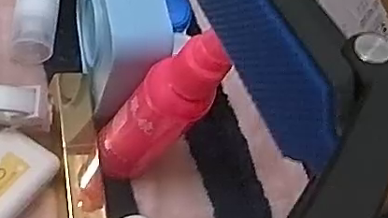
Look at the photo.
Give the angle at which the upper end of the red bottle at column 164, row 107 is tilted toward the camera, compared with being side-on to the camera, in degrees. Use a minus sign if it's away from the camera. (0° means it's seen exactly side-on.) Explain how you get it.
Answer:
Ends: upper column 220, row 37; lower column 102, row 172
Axis, lower to upper (right, down, forward): [0.47, -0.54, -0.69]
Result: 47
